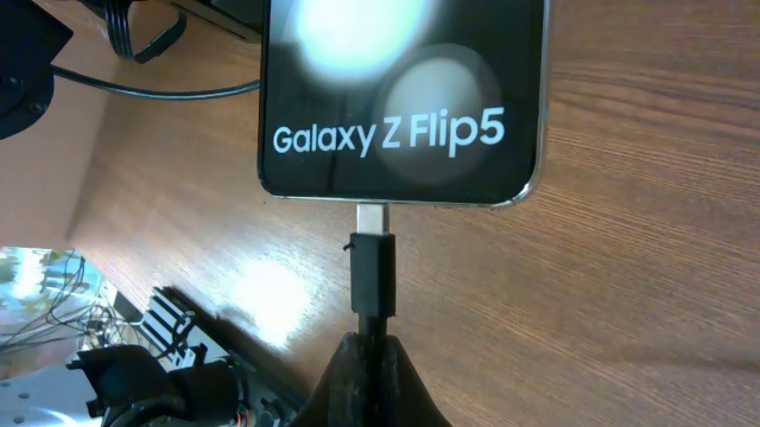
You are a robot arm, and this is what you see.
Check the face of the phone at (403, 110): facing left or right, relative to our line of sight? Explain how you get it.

Normal (right, down, forward): x=-0.50, y=-0.01, z=-0.87
Result: left

